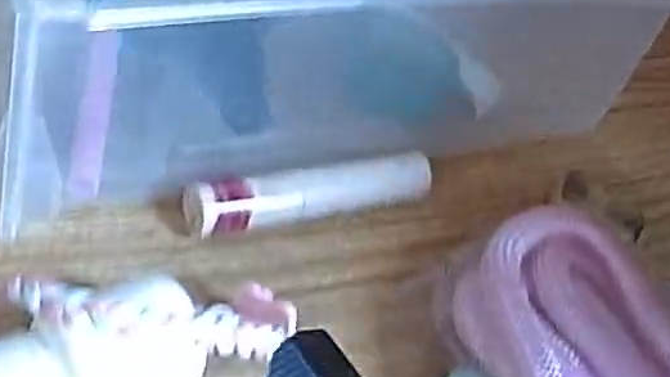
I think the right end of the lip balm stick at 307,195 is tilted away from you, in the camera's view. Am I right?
Yes

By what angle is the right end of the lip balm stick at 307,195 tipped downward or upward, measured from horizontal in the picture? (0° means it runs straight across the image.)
Upward by 9°

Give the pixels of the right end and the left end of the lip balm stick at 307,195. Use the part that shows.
431,173 and 182,214

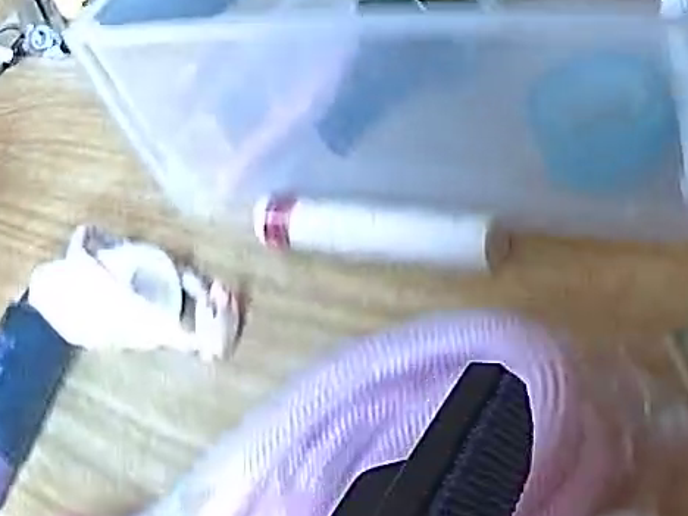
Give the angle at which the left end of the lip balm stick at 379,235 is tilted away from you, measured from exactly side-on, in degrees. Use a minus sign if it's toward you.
37

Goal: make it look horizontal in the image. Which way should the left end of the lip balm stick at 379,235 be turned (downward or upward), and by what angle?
Turn it downward by 6°

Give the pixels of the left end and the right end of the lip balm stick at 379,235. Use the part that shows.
253,222 and 507,246

